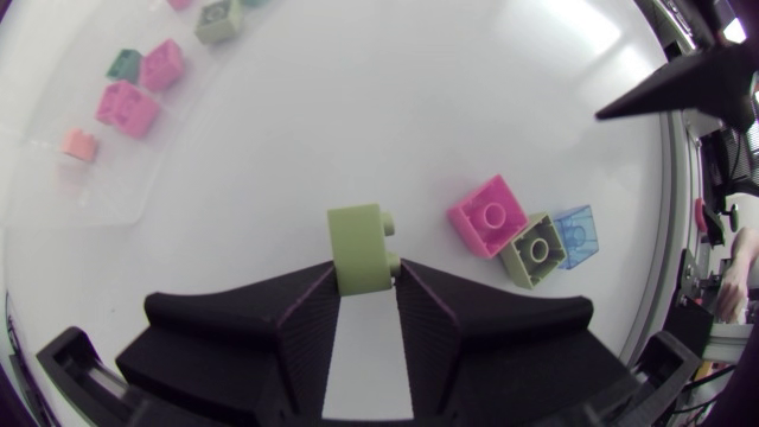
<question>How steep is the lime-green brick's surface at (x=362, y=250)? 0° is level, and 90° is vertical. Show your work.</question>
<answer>Normal (right, down, forward): [0.04, -0.01, -1.00]
Up: [0.07, -0.11, -0.99]
Result: 6 degrees</answer>
